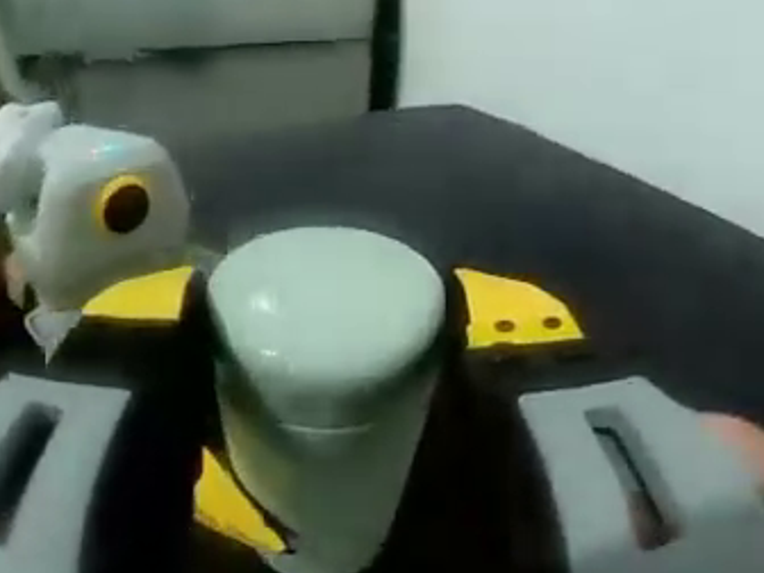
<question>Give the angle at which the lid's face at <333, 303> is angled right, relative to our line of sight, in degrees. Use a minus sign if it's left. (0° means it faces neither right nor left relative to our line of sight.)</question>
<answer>1</answer>
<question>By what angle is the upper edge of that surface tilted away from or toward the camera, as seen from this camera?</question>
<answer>away from the camera by 38°</answer>
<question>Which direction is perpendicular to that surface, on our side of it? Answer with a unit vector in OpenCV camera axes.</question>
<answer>x=0.07, y=-0.65, z=-0.76</answer>
